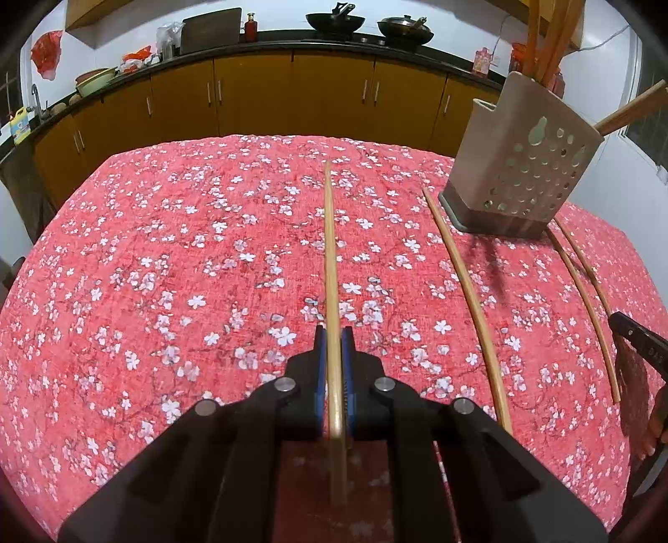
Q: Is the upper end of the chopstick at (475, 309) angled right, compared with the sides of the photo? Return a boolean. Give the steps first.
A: Ends: upper (422, 187); lower (506, 436)
Result: false
